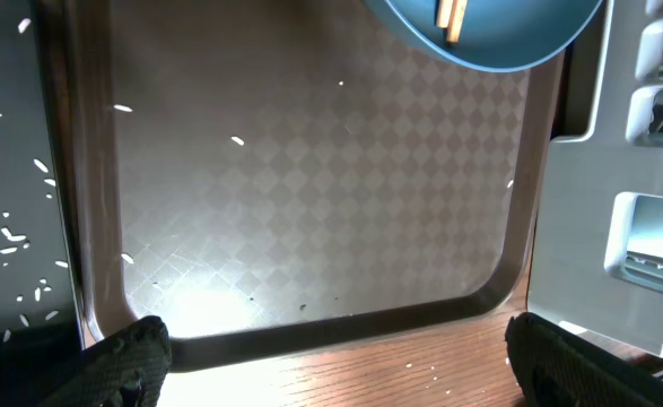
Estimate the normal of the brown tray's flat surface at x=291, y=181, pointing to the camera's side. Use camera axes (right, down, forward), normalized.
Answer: [0.40, 0.21, -0.89]
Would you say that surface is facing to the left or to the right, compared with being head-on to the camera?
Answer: right
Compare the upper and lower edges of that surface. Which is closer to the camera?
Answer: upper
